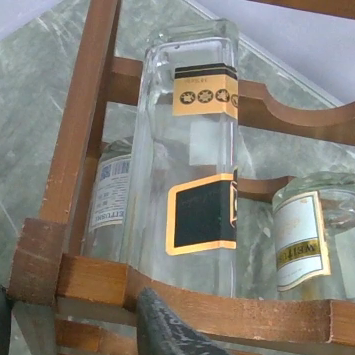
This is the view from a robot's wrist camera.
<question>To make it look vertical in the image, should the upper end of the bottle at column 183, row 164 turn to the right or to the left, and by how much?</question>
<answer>Turn it to the left by 2°</answer>
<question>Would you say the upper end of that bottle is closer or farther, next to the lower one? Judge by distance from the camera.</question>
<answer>Farther</answer>
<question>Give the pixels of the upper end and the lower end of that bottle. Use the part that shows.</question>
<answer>column 187, row 21 and column 178, row 293</answer>
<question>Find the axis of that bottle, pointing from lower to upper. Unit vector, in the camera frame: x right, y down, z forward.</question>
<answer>[0.02, -0.84, 0.54]</answer>
